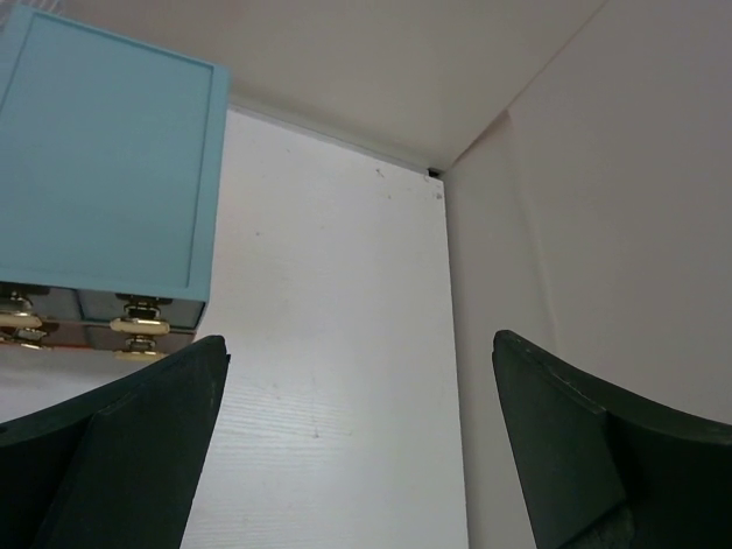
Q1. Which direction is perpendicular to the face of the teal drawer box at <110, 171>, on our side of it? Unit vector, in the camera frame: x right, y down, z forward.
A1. (0.42, -0.40, -0.81)

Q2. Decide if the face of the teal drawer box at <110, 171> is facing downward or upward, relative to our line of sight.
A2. up

